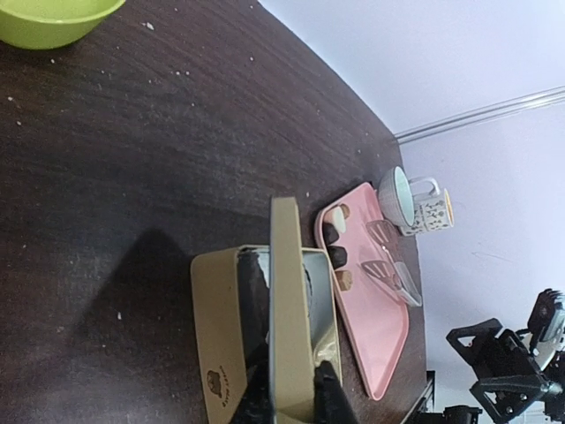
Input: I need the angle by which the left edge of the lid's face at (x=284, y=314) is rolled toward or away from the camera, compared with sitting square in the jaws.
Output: 5° toward the camera
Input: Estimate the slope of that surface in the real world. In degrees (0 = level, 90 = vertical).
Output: 53°
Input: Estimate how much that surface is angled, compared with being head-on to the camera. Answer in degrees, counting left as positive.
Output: -4
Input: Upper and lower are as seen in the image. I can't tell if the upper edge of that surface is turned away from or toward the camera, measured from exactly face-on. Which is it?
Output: Away from the camera
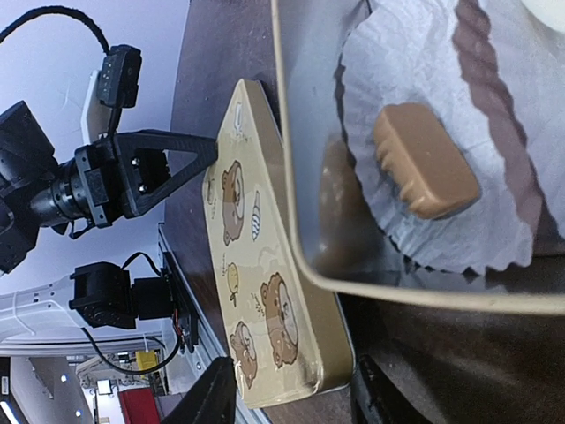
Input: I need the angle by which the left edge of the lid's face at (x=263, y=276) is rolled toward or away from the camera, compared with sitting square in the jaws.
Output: 61° away from the camera
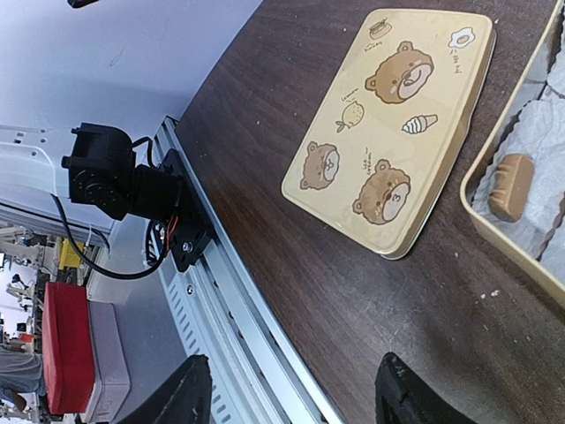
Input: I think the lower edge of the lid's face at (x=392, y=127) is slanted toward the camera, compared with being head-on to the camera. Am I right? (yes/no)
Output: Yes
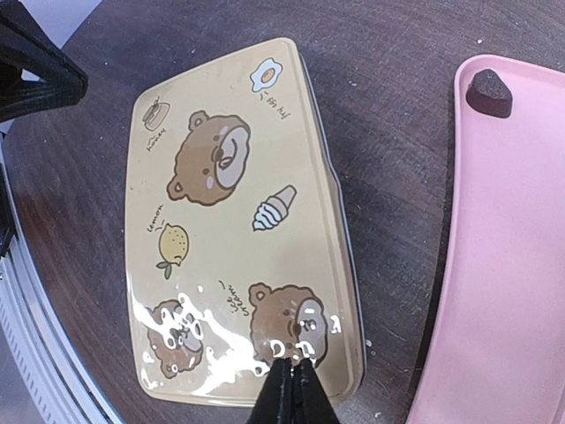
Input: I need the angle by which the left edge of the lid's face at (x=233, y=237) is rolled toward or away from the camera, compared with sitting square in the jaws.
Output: 16° away from the camera
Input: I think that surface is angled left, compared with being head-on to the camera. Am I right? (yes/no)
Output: Yes
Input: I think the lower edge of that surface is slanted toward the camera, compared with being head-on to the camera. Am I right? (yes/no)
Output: Yes
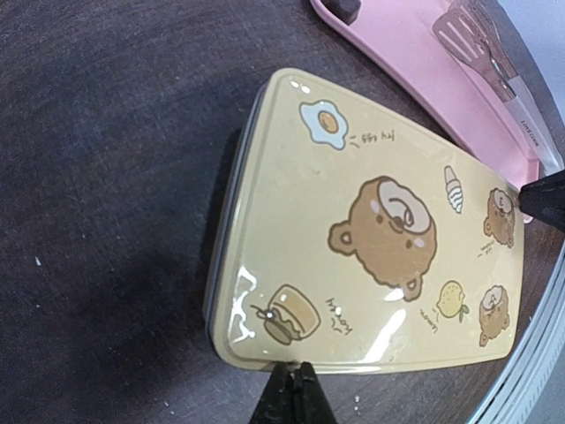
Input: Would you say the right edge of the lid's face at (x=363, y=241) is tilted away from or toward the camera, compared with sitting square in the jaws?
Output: Away from the camera
